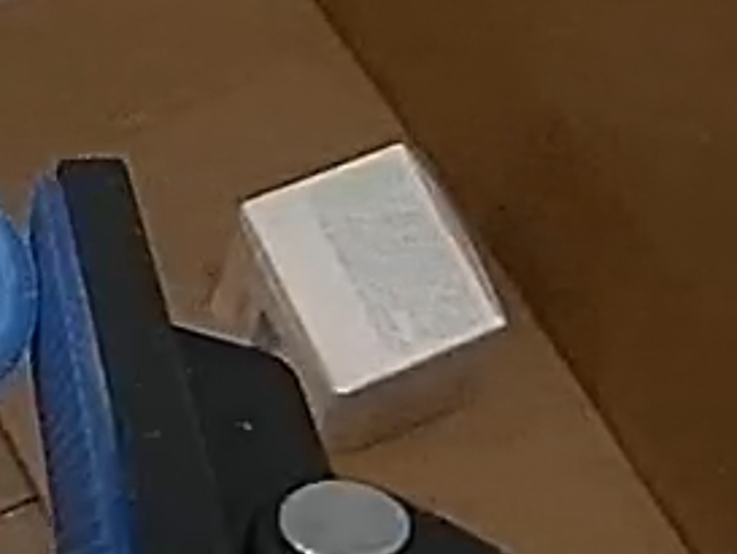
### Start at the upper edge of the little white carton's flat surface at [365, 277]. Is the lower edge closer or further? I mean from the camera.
Closer.

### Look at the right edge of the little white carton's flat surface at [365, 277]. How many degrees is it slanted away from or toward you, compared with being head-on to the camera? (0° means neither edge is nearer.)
10 degrees away.

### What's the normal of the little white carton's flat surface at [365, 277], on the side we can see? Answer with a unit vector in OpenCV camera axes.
(0.16, -0.42, -0.89)

